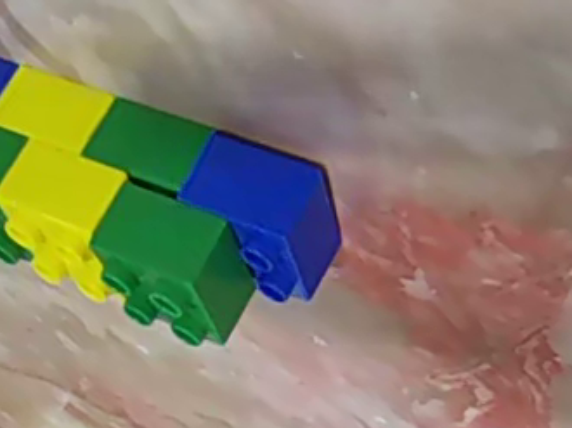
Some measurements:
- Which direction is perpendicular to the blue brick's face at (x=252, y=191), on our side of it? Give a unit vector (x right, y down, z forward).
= (-0.17, -0.56, -0.81)
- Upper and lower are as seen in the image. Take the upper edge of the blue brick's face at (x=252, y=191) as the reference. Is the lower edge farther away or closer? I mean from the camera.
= closer
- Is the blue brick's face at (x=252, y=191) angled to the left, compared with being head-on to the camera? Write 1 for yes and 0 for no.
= 1
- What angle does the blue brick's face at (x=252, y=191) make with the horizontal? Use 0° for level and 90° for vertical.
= 86°
